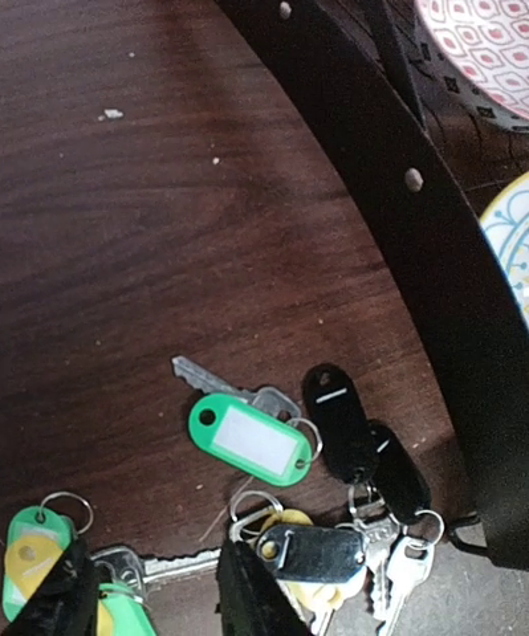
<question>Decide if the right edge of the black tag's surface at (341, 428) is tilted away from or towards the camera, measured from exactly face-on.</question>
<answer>away from the camera</answer>
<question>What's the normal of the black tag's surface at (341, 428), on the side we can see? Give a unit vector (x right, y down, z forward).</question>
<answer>[0.21, -0.35, -0.91]</answer>
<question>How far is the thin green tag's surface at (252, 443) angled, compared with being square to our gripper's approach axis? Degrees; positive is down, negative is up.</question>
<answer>-41</answer>
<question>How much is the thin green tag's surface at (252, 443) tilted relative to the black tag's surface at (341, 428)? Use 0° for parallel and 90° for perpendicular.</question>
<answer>3 degrees</answer>
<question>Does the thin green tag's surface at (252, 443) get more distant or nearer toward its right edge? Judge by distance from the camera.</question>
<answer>more distant</answer>
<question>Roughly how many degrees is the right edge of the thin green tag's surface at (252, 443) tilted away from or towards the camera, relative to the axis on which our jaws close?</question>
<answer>away from the camera by 1 degree</answer>
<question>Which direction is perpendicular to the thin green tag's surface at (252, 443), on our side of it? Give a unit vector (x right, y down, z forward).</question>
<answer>[0.23, -0.30, -0.92]</answer>
